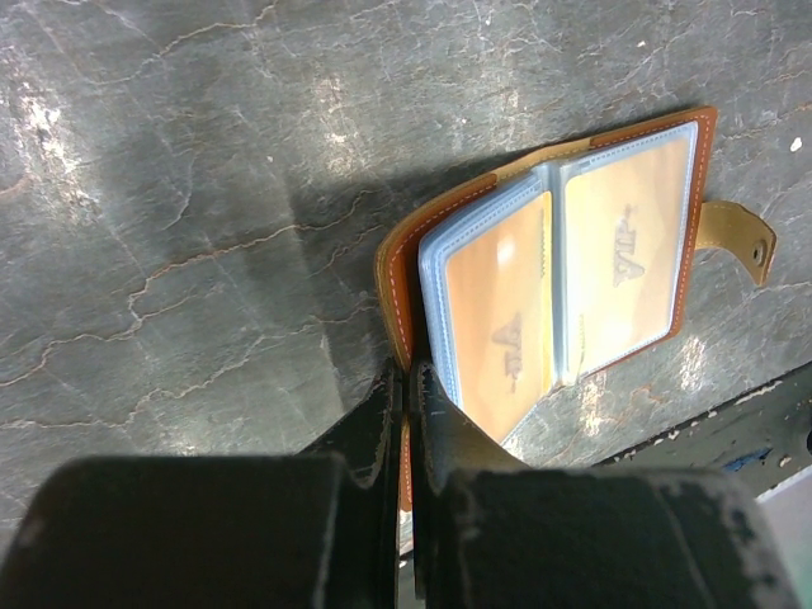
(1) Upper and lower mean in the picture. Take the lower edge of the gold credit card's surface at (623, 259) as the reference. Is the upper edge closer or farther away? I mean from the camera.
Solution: closer
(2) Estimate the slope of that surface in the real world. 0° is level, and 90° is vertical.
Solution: 3°
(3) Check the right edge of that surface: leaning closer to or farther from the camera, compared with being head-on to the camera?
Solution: farther
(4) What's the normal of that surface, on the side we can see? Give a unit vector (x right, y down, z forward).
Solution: [0.46, 0.39, -0.80]
